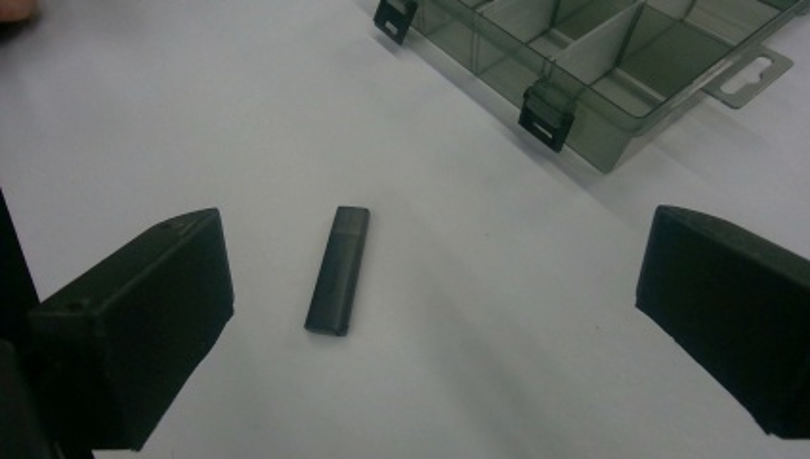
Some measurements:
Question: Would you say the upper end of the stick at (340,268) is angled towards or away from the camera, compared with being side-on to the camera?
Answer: away from the camera

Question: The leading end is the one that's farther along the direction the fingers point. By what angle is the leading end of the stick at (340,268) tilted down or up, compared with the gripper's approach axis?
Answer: 43° up

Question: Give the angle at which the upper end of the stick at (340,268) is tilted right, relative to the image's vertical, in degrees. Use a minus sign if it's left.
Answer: 13

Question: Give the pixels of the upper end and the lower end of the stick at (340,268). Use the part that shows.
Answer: (354,205) and (325,334)

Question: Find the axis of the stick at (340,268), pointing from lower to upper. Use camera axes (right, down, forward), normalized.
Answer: [0.13, -0.87, 0.47]

